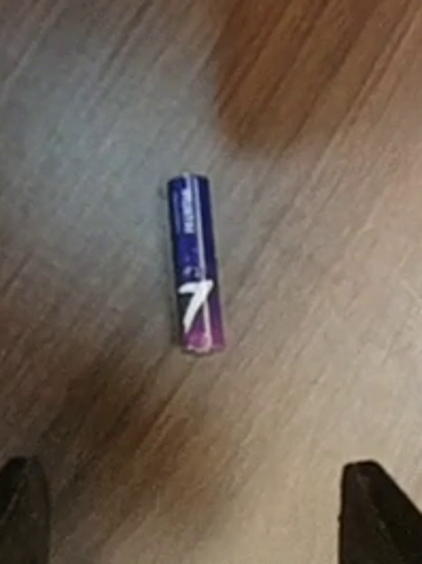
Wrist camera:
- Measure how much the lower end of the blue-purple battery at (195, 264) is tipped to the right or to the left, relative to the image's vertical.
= 5° right.
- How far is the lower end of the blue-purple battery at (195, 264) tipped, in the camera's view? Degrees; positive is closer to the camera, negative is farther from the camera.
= 5
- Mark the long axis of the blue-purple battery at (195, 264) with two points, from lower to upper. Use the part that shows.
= (204, 353) and (187, 174)
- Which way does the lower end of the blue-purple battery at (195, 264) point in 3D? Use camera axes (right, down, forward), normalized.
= x=0.10, y=0.99, z=-0.05
